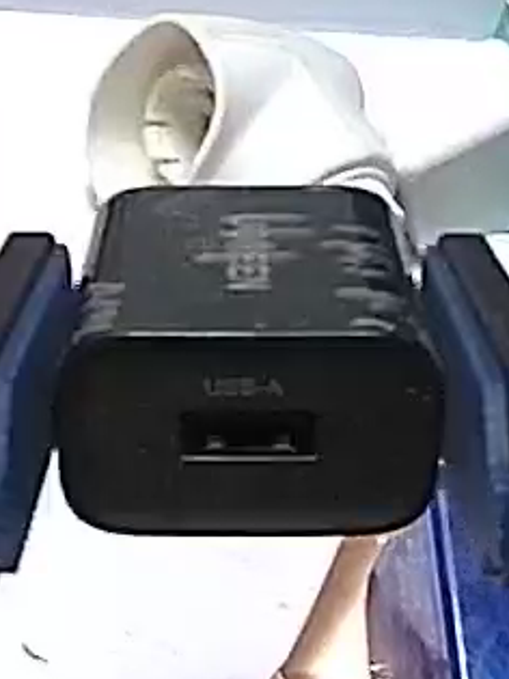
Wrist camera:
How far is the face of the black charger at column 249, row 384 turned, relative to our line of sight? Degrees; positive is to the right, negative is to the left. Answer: 0
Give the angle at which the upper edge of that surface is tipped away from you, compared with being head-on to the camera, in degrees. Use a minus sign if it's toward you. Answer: -24
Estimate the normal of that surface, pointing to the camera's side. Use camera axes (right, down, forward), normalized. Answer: [0.01, 0.38, -0.92]
